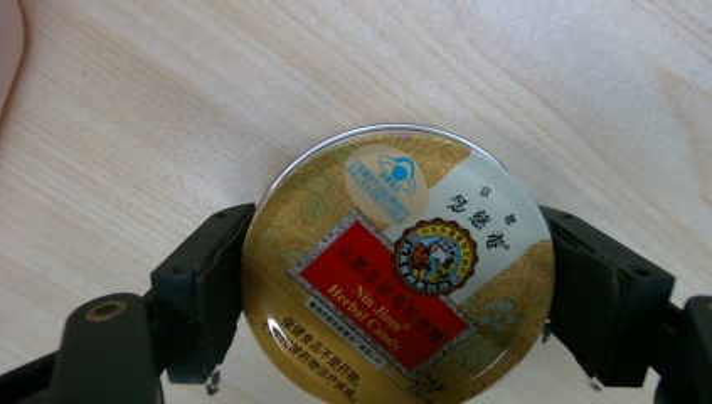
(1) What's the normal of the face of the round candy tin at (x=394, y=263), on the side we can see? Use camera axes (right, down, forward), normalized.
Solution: x=-0.02, y=0.21, z=-0.98
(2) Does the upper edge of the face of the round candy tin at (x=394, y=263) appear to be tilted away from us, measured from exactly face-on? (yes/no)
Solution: No
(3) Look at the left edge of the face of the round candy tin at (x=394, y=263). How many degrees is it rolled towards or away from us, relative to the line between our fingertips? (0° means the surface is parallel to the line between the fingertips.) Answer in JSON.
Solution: {"direction": "away", "degrees": 2}
